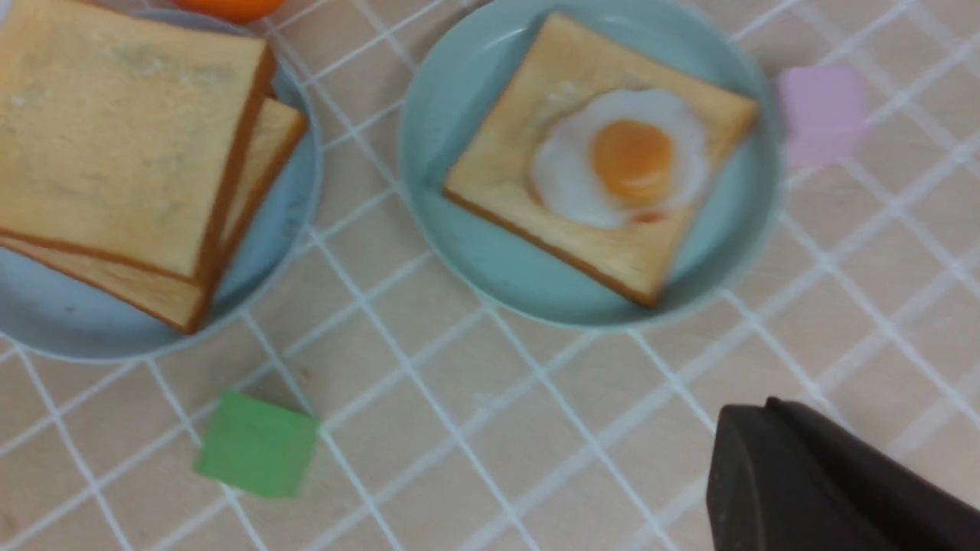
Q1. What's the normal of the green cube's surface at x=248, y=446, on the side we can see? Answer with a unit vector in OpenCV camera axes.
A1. [-0.05, -0.28, -0.96]

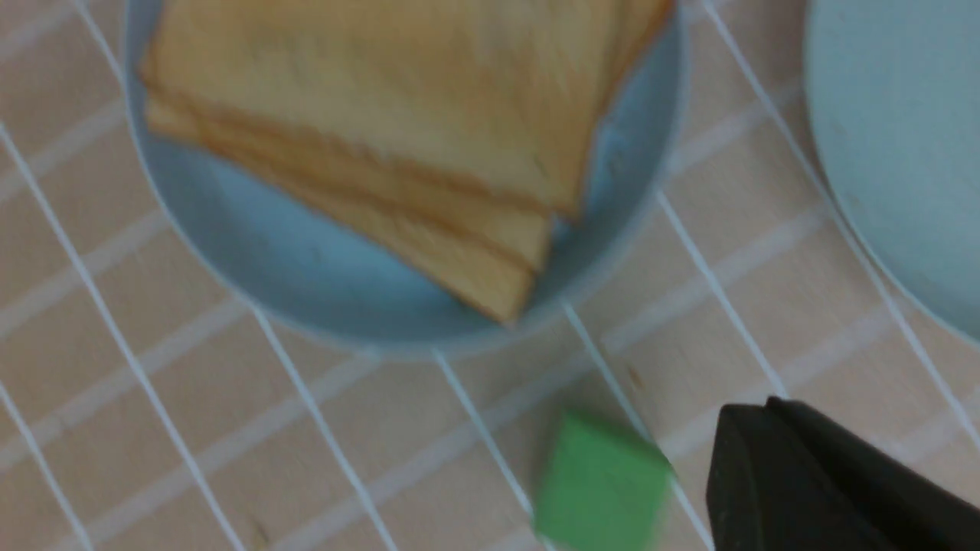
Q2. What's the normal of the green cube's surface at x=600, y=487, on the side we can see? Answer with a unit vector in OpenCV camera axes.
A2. [-0.07, -0.01, -1.00]

